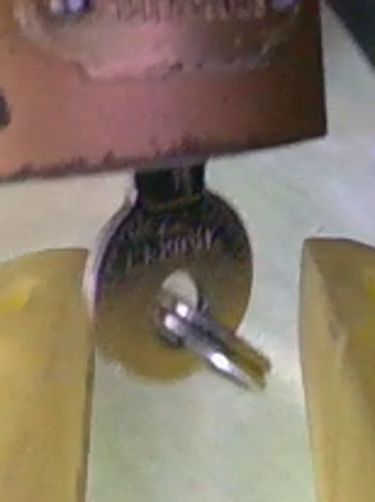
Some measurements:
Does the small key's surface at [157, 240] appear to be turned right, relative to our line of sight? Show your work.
Normal (right, down, forward): [0.50, 0.49, -0.71]
Result: Yes.

